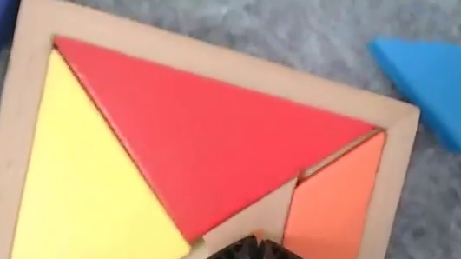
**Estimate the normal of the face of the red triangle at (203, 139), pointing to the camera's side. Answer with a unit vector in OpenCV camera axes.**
x=0.05, y=-0.01, z=-1.00

